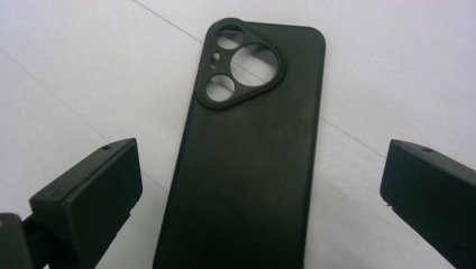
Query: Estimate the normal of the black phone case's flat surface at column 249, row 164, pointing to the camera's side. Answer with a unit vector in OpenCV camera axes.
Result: (-0.09, -0.23, -0.97)
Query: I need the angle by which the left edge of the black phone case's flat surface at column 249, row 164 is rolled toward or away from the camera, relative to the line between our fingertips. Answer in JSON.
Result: {"direction": "away", "degrees": 5}
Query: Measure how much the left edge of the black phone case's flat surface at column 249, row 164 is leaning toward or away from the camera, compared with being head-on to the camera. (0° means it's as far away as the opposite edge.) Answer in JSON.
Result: {"direction": "away", "degrees": 2}
